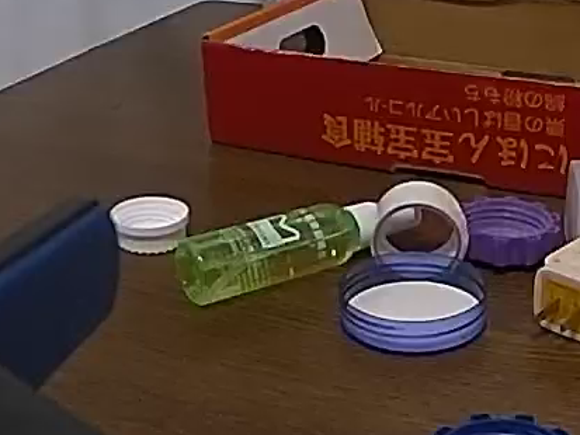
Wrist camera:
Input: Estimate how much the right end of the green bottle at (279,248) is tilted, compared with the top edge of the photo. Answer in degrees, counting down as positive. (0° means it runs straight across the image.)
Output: -16
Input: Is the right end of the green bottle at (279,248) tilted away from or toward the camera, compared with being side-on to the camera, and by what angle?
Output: 26 degrees away
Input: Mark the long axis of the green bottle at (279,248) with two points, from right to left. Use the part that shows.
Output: (380,218) and (177,277)
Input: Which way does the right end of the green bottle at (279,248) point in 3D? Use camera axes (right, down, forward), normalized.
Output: x=0.86, y=-0.24, z=0.46
